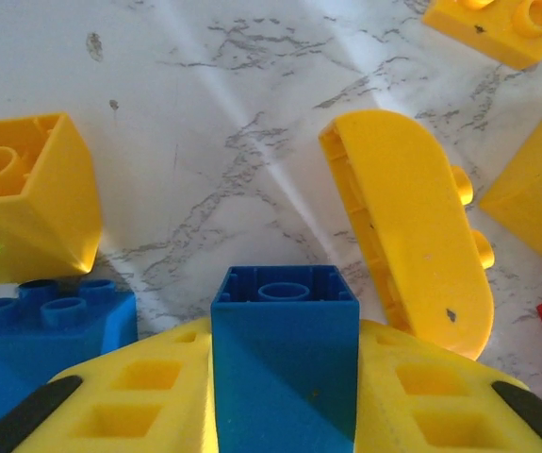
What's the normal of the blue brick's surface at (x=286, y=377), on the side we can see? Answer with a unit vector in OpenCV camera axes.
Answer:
[-0.02, 0.10, -0.99]
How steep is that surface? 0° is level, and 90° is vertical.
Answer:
2°.
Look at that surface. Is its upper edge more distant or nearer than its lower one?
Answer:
Nearer.
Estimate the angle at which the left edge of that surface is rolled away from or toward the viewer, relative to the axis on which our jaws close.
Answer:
Toward by 2°.
